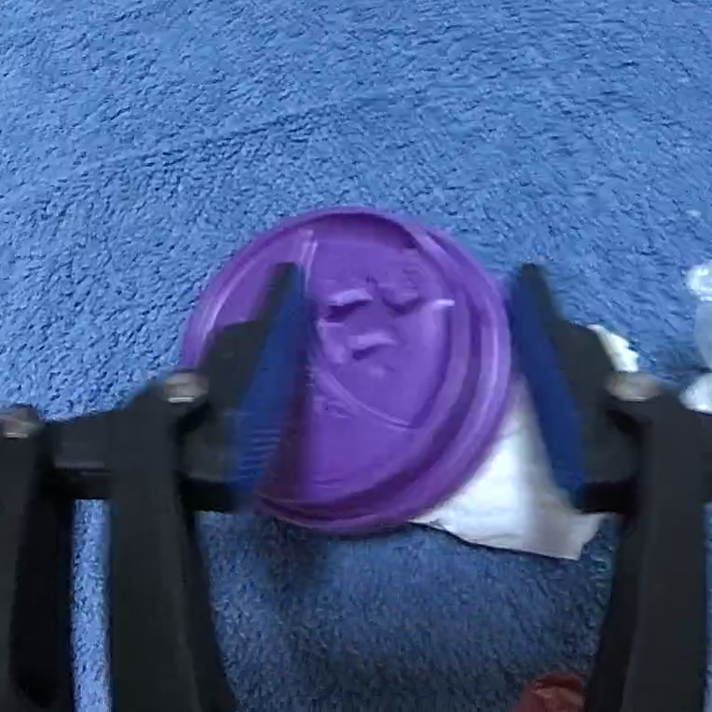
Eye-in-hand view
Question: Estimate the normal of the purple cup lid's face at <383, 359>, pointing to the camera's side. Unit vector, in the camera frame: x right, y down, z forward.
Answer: (-0.24, -0.27, -0.93)

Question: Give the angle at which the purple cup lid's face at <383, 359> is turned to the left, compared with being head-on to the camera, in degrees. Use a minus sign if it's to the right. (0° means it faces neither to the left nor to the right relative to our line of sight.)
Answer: 12

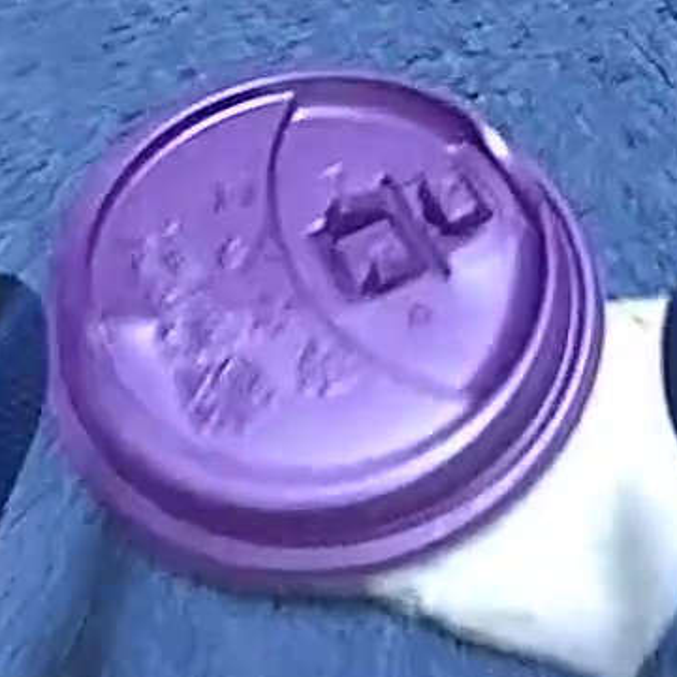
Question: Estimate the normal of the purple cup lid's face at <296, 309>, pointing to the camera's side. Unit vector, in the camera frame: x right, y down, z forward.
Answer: (-0.05, -0.38, -0.92)

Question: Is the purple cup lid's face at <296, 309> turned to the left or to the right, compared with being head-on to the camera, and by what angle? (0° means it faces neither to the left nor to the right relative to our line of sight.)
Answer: 5 degrees left

